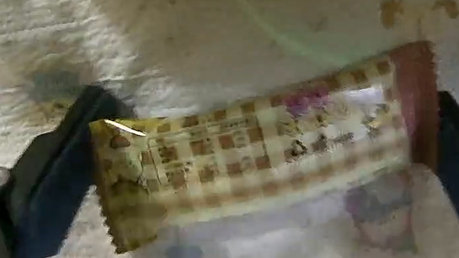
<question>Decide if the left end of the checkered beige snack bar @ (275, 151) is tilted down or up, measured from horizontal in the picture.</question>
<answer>down</answer>
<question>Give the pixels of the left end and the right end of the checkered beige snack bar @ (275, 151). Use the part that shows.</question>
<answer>(98, 193) and (446, 89)</answer>
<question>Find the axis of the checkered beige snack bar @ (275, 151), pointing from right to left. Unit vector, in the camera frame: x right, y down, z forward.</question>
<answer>[-0.96, 0.28, 0.09]</answer>
